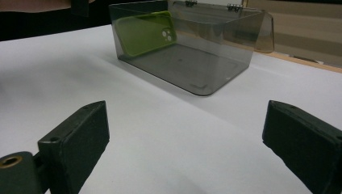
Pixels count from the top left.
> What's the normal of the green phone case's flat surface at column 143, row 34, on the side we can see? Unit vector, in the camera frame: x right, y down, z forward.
(-0.69, 0.41, -0.60)
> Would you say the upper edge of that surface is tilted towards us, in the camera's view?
Yes.
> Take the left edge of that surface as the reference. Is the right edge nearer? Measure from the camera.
Yes.
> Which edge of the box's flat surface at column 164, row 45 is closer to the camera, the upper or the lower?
Upper.
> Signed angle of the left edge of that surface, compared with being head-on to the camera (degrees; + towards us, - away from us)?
-46
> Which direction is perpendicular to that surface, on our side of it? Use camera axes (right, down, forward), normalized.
(-0.68, 0.41, -0.61)
